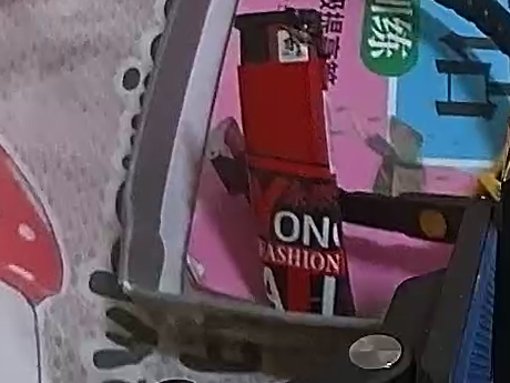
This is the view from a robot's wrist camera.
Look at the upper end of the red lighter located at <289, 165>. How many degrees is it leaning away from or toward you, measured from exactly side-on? 8 deg toward me
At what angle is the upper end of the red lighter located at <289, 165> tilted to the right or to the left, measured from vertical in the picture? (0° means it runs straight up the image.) 6 deg to the left
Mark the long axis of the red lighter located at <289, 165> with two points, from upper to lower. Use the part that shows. <279, 9> and <310, 319>
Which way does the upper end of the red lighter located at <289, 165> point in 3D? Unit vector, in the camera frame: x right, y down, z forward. [-0.10, -0.98, -0.17]
